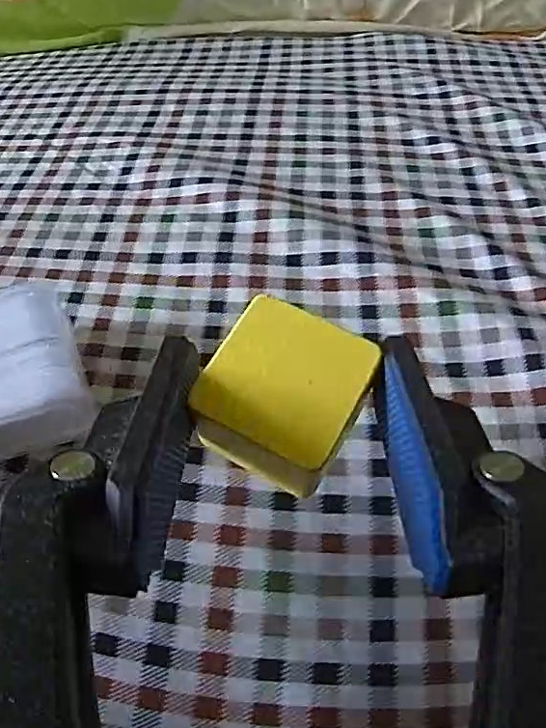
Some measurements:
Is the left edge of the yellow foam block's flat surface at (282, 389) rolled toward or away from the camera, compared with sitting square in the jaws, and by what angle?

Toward by 1 degree.

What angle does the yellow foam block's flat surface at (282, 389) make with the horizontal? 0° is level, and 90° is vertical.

18 degrees.

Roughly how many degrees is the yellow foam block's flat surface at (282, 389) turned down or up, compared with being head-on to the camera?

Up by 18 degrees.

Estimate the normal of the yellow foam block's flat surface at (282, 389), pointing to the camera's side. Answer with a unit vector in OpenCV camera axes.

[0.01, -0.34, -0.94]

